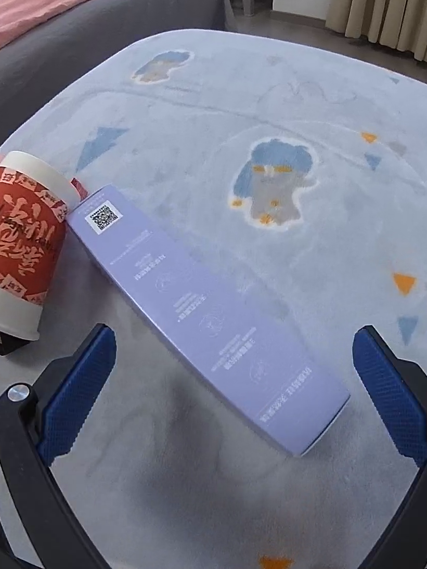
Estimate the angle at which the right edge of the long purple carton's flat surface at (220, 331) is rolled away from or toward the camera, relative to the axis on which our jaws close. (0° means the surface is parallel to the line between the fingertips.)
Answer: 1° toward
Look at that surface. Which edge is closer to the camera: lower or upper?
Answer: lower
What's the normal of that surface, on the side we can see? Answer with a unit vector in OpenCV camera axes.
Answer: x=-0.07, y=-0.42, z=-0.90
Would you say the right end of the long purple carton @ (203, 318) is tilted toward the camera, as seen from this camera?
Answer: yes
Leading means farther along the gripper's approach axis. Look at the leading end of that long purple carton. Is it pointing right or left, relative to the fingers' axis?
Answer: left
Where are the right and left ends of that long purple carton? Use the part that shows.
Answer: (330, 427) and (86, 198)
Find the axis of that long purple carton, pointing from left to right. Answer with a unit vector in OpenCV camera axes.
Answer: x=0.70, y=0.62, z=-0.35
